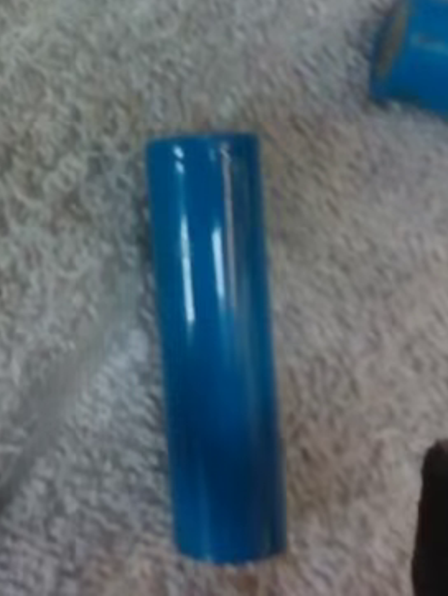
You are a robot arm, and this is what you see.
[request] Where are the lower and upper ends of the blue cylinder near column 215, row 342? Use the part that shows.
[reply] column 236, row 564 and column 196, row 135
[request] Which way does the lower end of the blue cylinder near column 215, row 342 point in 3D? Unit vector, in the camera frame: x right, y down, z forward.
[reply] x=0.09, y=0.99, z=0.11
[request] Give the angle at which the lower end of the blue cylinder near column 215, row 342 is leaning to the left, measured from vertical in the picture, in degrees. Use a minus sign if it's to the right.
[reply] -5
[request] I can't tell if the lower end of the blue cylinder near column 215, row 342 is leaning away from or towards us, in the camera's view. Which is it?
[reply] away
